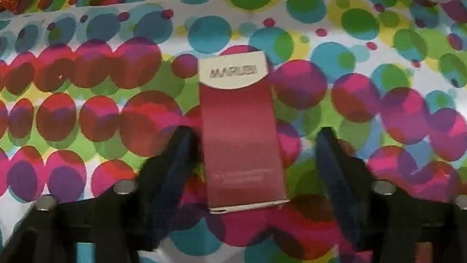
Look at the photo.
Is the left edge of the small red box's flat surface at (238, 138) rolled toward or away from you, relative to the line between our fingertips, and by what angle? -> 1° away from me
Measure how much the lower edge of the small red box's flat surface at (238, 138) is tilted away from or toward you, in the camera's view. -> 15° toward me
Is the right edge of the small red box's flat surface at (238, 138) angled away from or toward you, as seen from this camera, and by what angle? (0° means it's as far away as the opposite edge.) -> 3° toward me
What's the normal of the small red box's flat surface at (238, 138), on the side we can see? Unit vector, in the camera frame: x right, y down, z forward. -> [-0.07, -0.29, -0.95]
